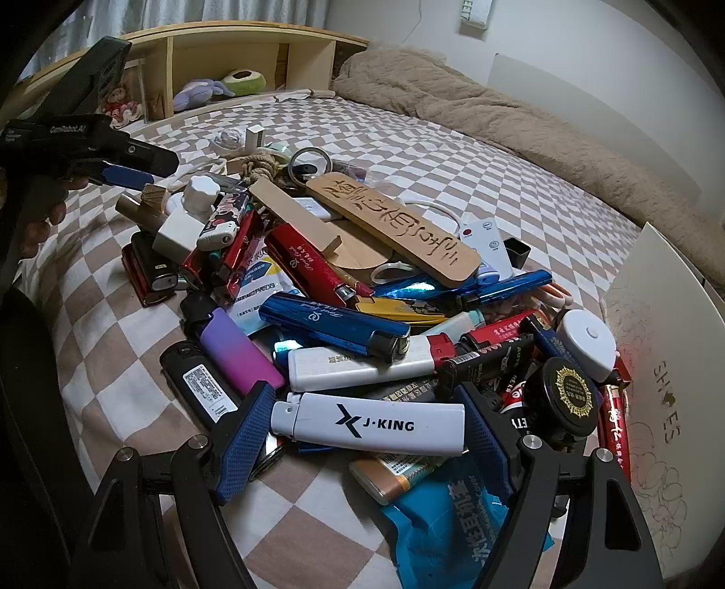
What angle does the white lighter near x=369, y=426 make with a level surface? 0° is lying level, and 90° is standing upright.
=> 15°
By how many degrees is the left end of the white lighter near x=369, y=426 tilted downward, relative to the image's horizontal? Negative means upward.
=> -5
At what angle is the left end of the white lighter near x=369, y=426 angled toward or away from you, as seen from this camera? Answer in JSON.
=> {"direction": "away", "degrees": 9}
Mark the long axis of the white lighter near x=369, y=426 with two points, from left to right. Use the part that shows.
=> x=272, y=413 and x=466, y=430
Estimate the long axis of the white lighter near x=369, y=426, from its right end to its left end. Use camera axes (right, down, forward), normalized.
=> [-0.98, -0.01, 0.19]
